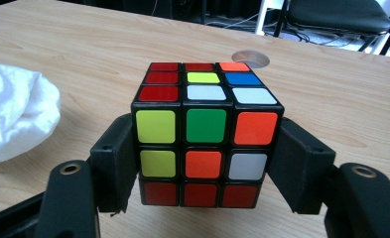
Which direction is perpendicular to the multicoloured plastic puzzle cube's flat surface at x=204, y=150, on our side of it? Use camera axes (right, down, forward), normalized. x=0.04, y=0.43, z=-0.90
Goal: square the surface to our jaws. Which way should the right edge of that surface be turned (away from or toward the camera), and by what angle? Turn it away from the camera by 2 deg.
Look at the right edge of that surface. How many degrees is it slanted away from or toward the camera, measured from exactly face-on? Away from the camera by 5 deg.
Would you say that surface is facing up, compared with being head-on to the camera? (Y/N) N
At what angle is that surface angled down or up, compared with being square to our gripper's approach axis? Down by 8 deg.
